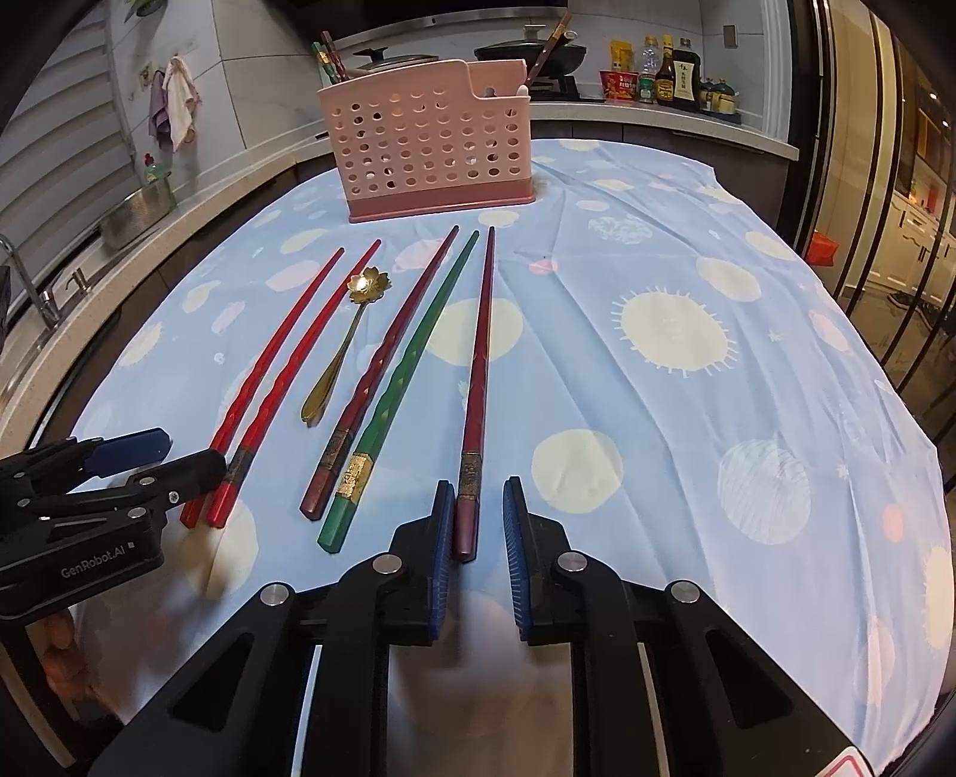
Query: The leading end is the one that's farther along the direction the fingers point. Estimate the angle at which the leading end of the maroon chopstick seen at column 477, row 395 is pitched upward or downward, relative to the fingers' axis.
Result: Up by 35°.
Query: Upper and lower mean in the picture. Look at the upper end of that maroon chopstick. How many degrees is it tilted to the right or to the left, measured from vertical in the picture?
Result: Right by 5°.
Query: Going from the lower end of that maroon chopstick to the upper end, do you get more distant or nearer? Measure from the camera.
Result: More distant.
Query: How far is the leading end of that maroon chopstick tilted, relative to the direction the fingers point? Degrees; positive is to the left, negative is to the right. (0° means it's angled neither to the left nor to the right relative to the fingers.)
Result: -4
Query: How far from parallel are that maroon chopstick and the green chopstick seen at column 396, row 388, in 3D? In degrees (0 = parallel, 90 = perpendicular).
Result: 9°.
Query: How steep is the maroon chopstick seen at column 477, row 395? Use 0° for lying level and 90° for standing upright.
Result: 1°.
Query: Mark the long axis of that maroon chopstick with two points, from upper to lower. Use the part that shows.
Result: column 492, row 227 and column 462, row 563
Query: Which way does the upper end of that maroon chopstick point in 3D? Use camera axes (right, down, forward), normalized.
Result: x=0.07, y=-0.74, z=0.67
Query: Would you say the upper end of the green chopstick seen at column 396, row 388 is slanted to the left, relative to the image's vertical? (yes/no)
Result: No.
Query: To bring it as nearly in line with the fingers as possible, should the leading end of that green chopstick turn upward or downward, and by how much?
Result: Turn it down by 35°.
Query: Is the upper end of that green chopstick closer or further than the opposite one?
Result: Further.
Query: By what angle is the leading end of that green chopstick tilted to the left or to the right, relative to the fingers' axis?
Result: Right by 15°.
